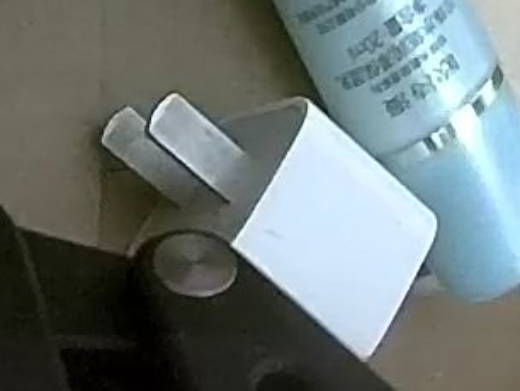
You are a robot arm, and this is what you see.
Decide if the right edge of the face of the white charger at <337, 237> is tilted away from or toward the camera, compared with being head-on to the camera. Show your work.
Normal (right, down, forward): (0.55, 0.00, -0.84)
Result: Away from the camera.

